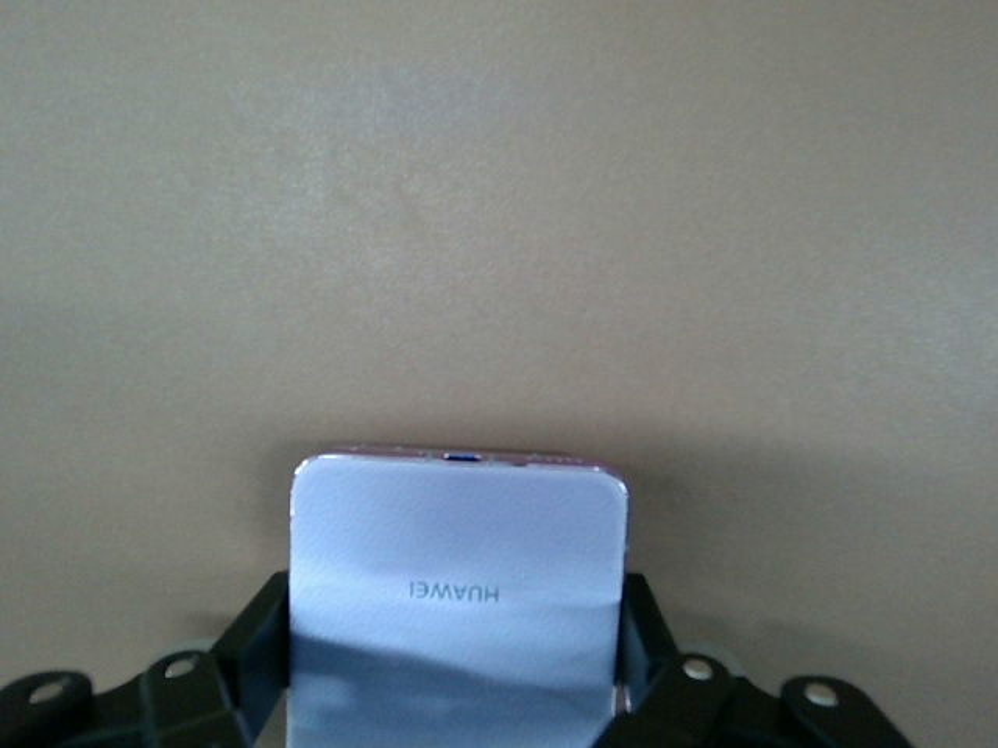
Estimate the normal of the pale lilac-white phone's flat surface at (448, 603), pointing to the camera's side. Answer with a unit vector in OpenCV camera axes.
[-0.03, 0.03, -1.00]
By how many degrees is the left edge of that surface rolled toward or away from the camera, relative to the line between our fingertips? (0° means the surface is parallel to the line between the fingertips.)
2 degrees away.
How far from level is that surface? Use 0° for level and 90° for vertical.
3 degrees.
